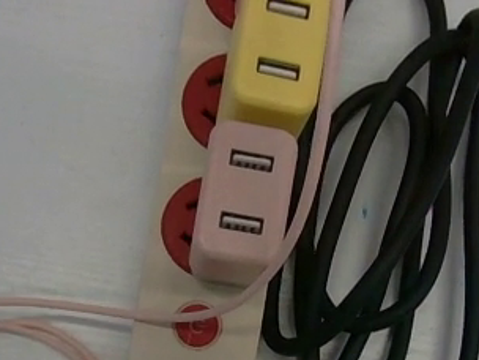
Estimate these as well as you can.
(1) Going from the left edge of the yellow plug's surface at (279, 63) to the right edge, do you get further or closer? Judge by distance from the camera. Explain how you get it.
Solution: Normal (right, down, forward): [0.09, -0.30, -0.95]
Result: further
